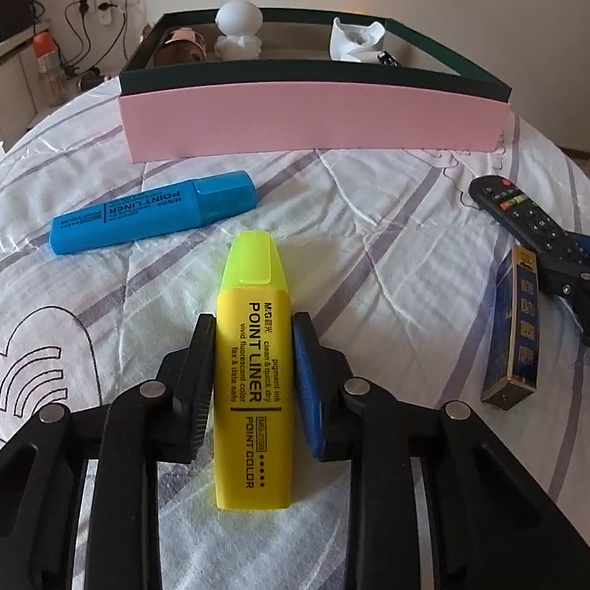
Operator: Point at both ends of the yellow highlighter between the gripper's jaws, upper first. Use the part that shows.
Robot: x=253, y=231 and x=252, y=510
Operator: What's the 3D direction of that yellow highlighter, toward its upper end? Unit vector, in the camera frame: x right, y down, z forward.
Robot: (-0.06, -0.89, 0.45)
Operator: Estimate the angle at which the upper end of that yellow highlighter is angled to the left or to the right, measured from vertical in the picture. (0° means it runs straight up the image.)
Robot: 0°.
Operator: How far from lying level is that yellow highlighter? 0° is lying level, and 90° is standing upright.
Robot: 7°.
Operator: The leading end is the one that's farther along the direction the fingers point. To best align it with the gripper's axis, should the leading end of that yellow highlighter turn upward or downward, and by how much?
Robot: Turn it 38° down.
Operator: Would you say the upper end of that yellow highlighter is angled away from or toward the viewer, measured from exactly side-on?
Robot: Away.
